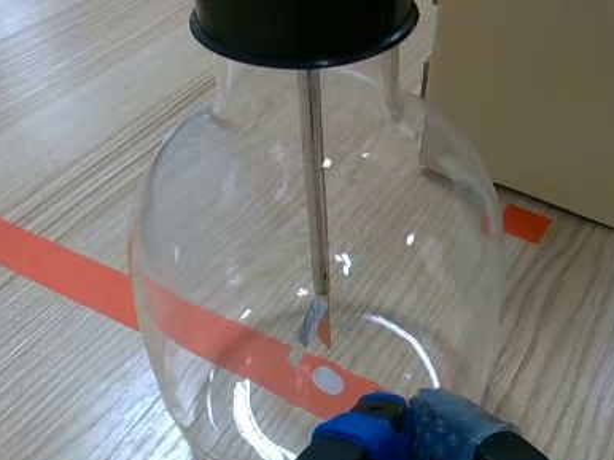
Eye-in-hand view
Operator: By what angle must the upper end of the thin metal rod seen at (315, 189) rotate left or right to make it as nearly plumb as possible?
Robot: turn it 1° right
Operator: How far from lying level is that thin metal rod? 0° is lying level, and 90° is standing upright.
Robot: 73°
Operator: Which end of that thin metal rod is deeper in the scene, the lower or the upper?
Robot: lower
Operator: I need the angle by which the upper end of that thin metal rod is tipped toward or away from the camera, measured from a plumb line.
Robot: 17° away
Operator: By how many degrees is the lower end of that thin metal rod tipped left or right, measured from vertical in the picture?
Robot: 4° right
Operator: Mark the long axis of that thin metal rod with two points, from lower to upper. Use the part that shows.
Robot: (322, 297) and (307, 70)
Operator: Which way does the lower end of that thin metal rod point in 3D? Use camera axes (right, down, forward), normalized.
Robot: [0.06, 0.93, 0.36]
